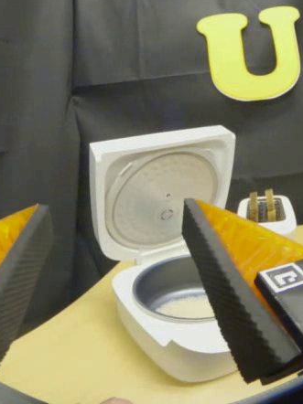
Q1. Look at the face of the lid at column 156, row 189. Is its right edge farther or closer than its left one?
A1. farther

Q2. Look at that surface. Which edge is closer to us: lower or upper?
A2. the upper edge

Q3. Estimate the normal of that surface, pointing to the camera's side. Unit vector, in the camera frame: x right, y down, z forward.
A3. x=0.41, y=0.53, z=-0.74

